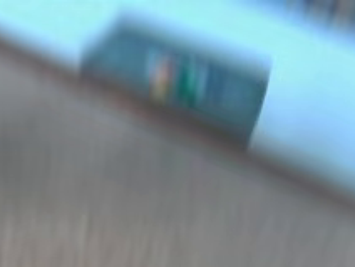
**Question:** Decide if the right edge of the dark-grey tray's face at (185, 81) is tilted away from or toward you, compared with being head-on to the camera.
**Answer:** Away

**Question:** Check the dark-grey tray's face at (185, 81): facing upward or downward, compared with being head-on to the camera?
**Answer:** Up

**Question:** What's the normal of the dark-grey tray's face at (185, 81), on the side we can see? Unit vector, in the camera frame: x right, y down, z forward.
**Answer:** x=0.34, y=-0.85, z=-0.41

